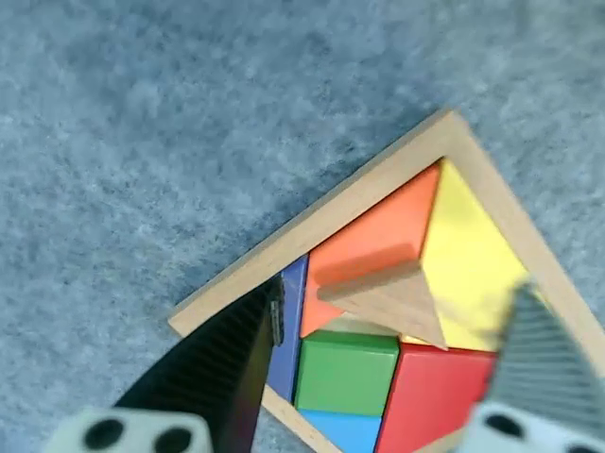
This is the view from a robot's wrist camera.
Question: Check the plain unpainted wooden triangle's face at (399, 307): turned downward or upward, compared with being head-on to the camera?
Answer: Down

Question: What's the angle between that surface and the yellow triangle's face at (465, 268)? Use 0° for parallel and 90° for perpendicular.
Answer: 8 degrees

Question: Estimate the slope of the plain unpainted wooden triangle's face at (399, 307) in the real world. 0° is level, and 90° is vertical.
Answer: 7 degrees

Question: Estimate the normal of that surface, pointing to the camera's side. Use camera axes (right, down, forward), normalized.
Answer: x=0.00, y=0.52, z=-0.85

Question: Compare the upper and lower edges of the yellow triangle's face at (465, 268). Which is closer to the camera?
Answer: Upper

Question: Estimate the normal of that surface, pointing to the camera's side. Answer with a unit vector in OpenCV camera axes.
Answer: x=-0.01, y=0.40, z=-0.92

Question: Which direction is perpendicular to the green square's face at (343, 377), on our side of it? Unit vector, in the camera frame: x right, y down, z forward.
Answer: x=-0.01, y=0.39, z=-0.92

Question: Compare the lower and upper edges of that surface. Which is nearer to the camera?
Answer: Upper

